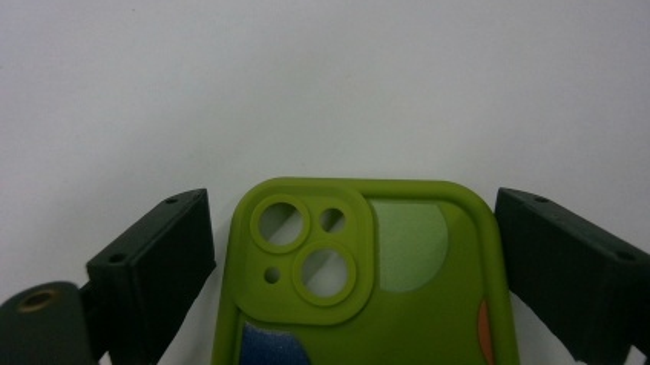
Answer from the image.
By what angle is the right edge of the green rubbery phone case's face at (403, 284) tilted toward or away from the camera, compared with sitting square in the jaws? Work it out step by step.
Normal (right, down, forward): [-0.04, -0.30, -0.95]
Line between the fingertips: [1.00, 0.00, 0.00]
Result: 2° toward
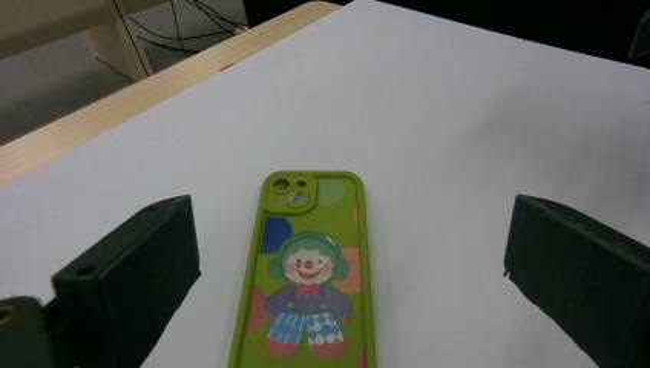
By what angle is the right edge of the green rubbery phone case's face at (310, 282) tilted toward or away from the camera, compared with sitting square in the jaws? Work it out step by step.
Normal (right, down, forward): [-0.01, -0.66, -0.75]
Line between the fingertips: [1.00, 0.00, 0.00]
Result: 1° toward
